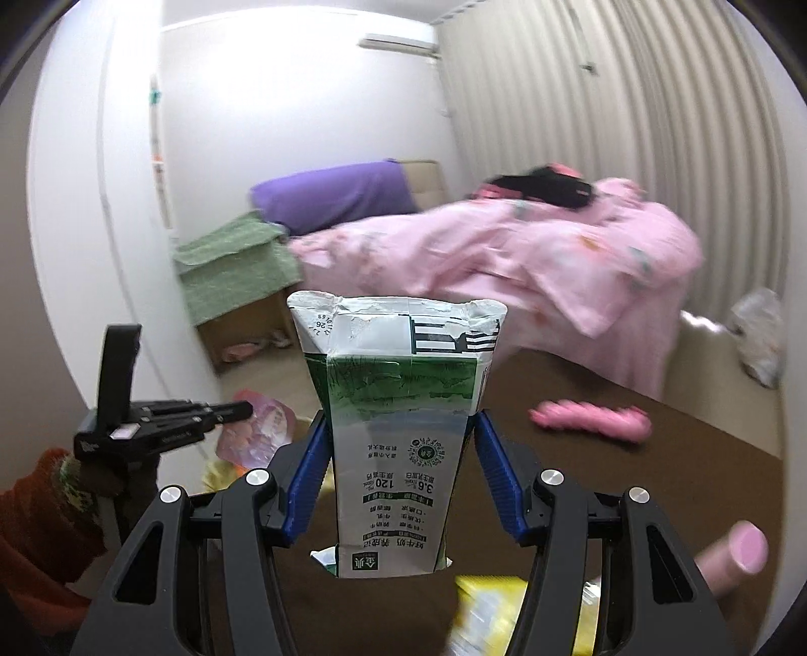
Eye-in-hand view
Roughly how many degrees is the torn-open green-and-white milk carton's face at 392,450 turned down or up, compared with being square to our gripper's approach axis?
2 degrees up

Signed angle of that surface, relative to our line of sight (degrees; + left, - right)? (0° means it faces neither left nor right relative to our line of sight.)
-4

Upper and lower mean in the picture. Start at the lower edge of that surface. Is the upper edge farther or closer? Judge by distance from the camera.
Closer

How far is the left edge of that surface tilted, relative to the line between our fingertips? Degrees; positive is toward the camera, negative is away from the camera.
5

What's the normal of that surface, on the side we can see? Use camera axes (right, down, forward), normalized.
(0.09, 0.19, -0.98)

